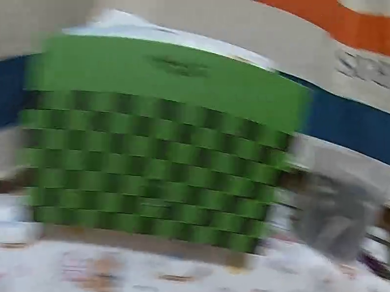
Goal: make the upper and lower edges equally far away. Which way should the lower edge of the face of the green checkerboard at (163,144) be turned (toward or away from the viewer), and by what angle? Turn it toward the viewer by 4°
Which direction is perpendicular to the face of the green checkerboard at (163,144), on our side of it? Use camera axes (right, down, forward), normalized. [0.16, 0.07, -0.98]
